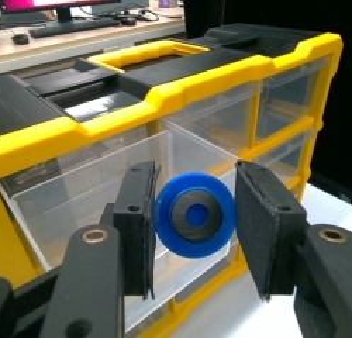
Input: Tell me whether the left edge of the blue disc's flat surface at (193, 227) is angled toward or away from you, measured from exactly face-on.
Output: Toward.
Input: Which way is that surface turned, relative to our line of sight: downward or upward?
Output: Down.
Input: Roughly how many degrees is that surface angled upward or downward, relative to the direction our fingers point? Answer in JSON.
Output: {"direction": "up", "degrees": 14}
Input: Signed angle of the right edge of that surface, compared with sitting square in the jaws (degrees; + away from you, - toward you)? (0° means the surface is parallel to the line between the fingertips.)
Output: 4
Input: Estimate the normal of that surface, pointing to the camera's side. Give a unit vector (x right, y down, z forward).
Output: (0.11, 0.08, -0.99)
